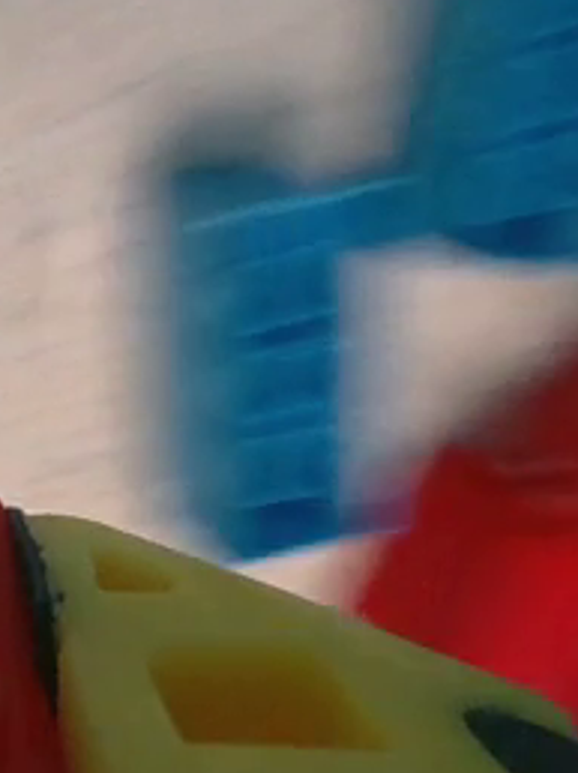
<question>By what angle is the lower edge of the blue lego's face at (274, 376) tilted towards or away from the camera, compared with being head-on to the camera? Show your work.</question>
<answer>Normal (right, down, forward): x=0.50, y=0.39, z=-0.77
Result: 26 deg away from the camera.</answer>
